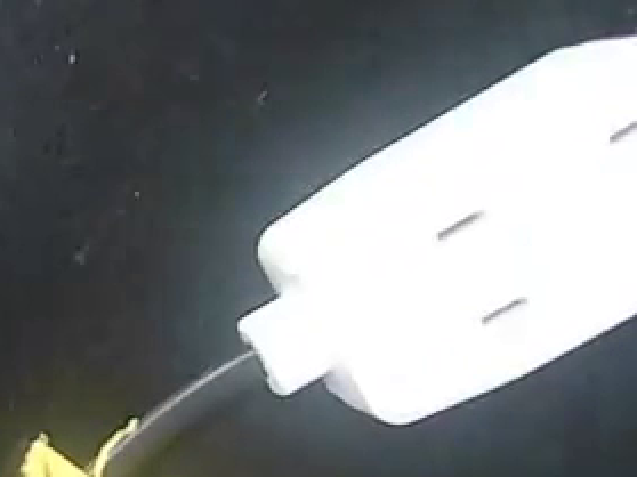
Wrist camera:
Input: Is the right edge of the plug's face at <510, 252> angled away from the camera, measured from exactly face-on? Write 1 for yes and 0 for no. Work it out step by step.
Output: Normal (right, down, forward): x=0.41, y=0.10, z=-0.91
Result: 1
